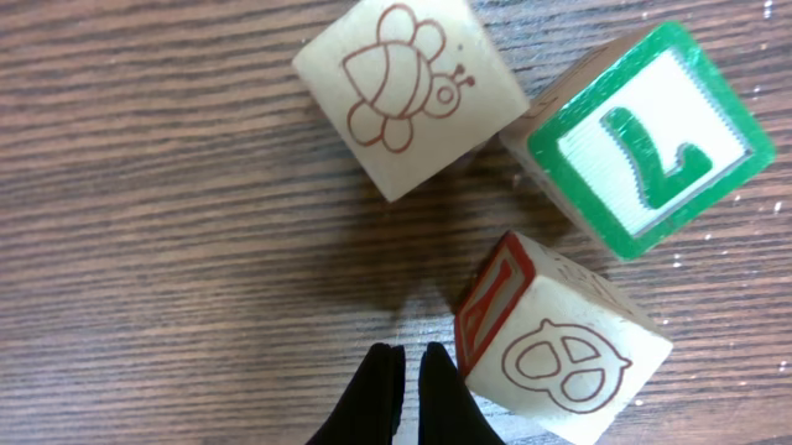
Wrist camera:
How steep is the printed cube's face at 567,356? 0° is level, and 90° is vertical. 2 deg
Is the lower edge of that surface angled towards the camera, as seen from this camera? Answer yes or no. no
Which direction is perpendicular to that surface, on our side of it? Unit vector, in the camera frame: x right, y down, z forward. x=-0.12, y=0.23, z=-0.97
